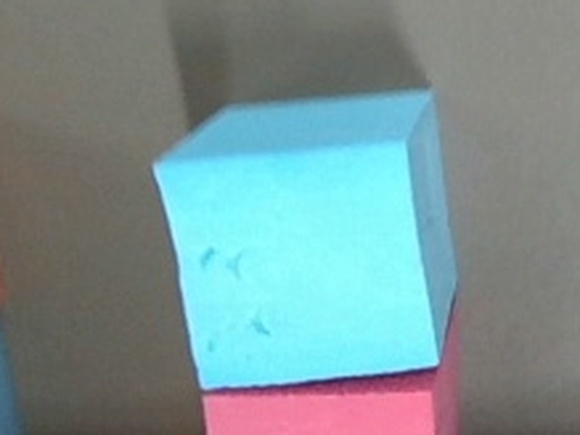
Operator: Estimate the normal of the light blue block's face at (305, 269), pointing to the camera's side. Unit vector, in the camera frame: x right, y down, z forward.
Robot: x=-0.19, y=0.34, z=-0.92
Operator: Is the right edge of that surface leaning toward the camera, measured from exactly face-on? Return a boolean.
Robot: True
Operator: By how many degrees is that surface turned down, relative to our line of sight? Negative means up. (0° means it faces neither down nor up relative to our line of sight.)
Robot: 23
